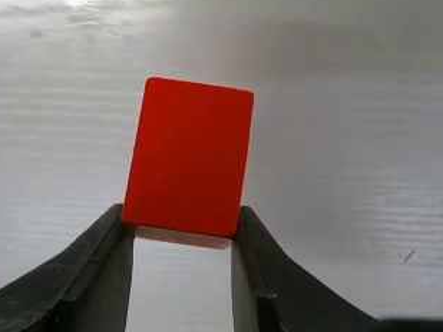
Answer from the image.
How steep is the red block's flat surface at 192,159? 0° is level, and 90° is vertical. 26°
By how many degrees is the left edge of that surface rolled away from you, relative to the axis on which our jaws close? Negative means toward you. 3
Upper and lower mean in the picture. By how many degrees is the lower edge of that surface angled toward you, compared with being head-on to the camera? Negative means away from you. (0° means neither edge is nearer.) 5
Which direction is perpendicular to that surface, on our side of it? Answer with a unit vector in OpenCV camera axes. x=-0.04, y=-0.07, z=-1.00
